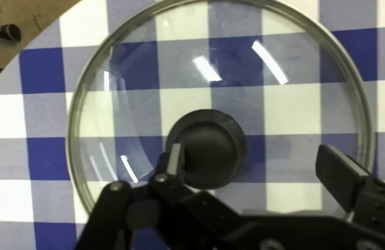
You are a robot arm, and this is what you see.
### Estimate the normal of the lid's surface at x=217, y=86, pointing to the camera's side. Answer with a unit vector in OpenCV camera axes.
x=-0.17, y=0.09, z=-0.98

